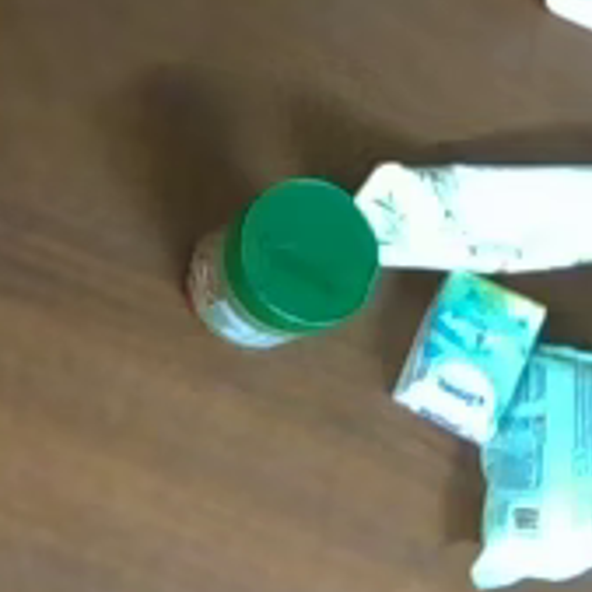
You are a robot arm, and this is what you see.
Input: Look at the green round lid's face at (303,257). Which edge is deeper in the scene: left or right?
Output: Right
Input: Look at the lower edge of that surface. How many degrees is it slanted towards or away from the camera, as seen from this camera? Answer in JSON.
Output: {"direction": "towards", "degrees": 12}
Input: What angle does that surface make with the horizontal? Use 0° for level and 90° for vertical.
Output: 2°
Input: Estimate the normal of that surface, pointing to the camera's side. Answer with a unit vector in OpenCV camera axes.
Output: [0.34, -0.16, -0.93]
